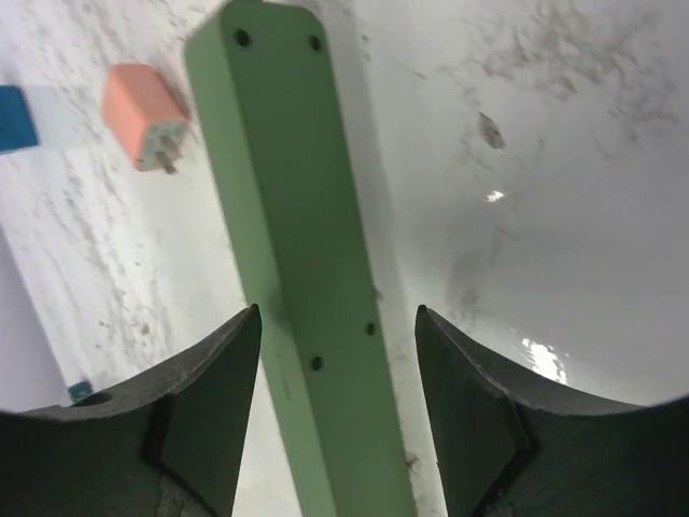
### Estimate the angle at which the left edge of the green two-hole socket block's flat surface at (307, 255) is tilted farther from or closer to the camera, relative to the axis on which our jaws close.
closer to the camera by 43 deg

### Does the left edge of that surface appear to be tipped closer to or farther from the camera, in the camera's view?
closer to the camera

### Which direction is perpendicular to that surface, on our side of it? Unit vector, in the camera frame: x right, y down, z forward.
[0.69, 0.02, -0.72]

